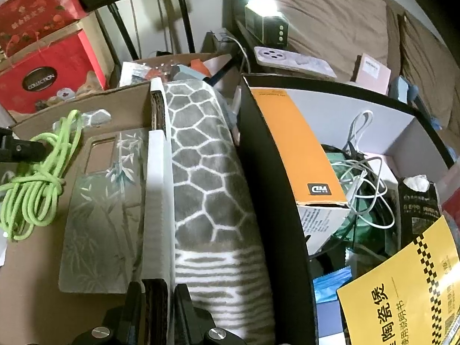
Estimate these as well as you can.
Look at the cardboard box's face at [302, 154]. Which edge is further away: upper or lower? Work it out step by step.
Normal (right, down, forward): [0.03, -0.70, -0.71]
Result: the upper edge
